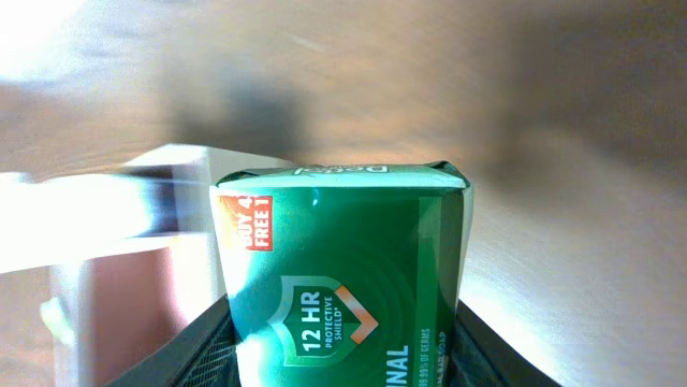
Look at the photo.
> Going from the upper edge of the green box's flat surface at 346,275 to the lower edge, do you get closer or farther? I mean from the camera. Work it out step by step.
Normal (right, down, forward): [-0.07, 0.18, -0.98]
Result: Farther
